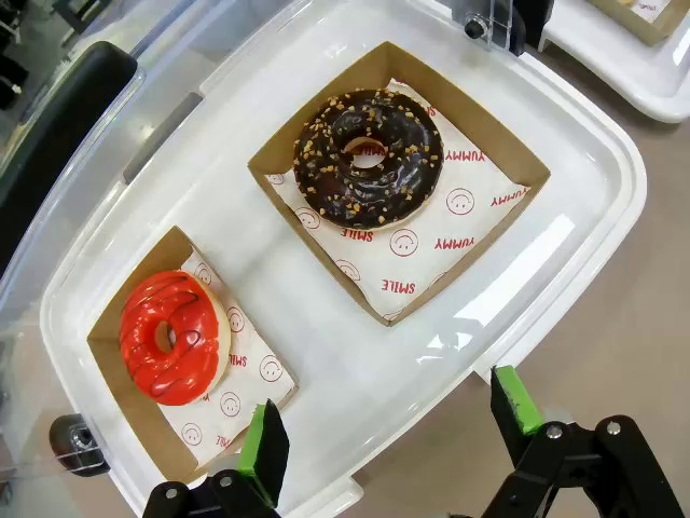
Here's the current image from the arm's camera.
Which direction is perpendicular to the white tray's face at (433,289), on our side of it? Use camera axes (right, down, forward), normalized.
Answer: (-0.14, -0.21, -0.97)
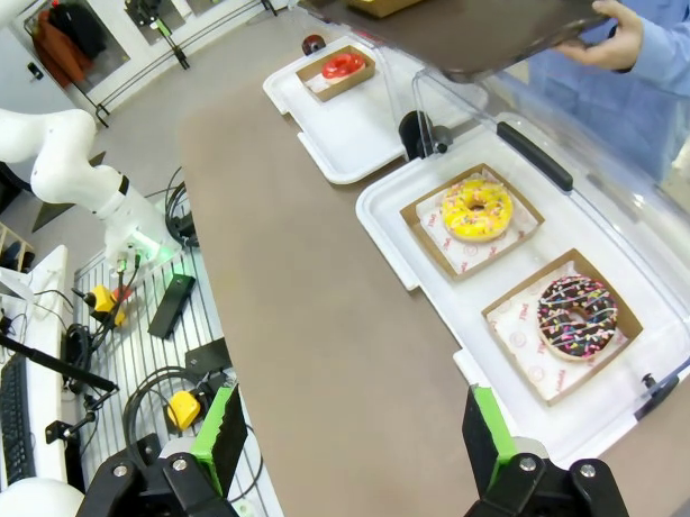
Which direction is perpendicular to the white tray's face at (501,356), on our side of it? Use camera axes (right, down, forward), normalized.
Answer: (-0.33, -0.52, -0.79)
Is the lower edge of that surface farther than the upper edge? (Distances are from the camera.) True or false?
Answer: false
